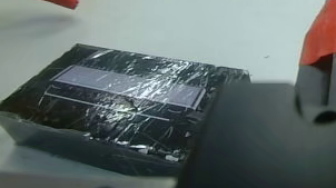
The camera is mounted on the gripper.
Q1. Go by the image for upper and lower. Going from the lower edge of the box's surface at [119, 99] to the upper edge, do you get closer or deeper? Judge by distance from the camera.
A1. deeper

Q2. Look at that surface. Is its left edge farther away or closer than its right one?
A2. farther away

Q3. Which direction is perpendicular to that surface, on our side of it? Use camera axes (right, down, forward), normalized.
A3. (-0.28, -0.67, -0.69)

